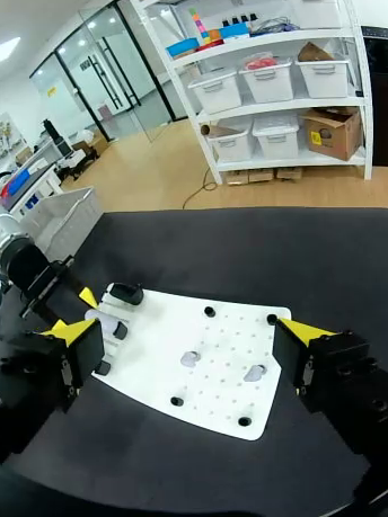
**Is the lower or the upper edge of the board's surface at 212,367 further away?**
upper

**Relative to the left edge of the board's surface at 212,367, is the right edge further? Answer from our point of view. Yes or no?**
no

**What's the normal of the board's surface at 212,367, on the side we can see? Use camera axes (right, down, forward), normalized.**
[-0.36, -0.60, -0.72]

